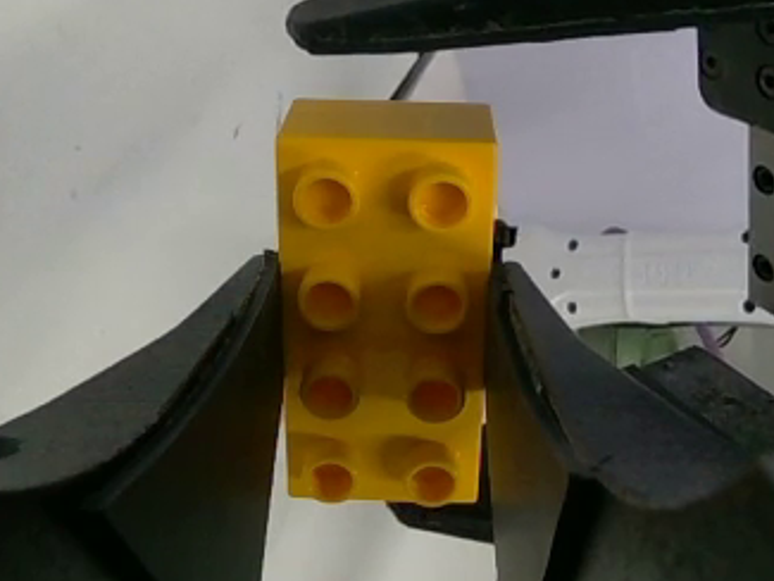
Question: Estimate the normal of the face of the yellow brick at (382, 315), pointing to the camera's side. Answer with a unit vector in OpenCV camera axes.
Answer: x=-0.02, y=0.46, z=-0.89

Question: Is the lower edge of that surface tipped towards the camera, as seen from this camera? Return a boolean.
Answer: false

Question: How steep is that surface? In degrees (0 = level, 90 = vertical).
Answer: 68 degrees

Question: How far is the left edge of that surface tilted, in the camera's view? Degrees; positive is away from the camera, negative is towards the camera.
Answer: 2

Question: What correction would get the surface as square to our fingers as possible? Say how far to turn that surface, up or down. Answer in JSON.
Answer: {"turn": "down", "degrees": 31}

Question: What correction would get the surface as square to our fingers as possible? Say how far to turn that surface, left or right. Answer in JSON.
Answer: {"turn": "left", "degrees": 2}

